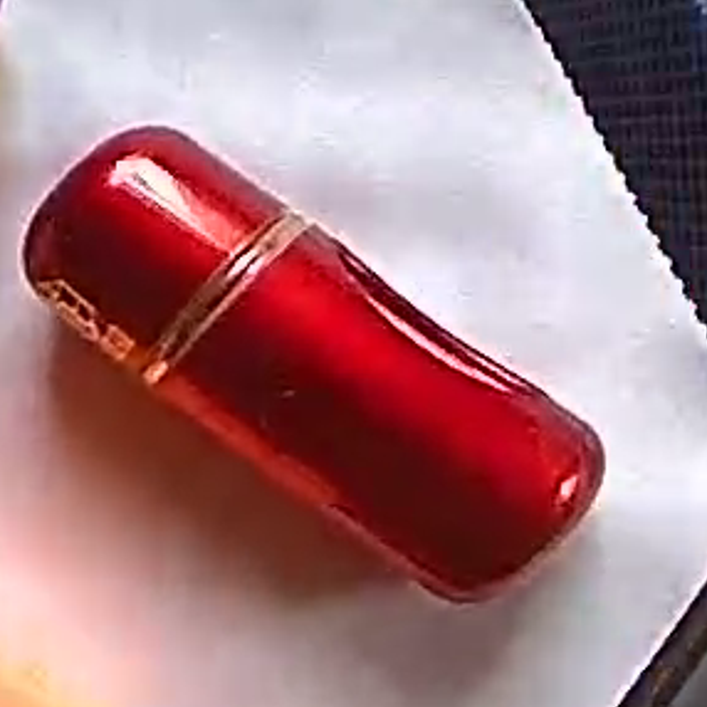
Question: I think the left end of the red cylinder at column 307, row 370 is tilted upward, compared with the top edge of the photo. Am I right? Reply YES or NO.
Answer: YES

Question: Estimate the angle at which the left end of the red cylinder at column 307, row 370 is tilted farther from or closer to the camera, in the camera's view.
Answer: 1 deg closer.

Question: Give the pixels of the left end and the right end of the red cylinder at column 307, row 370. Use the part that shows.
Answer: column 67, row 170 and column 555, row 552

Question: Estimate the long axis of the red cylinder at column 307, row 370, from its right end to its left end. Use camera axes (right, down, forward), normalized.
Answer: [-0.76, -0.65, -0.03]

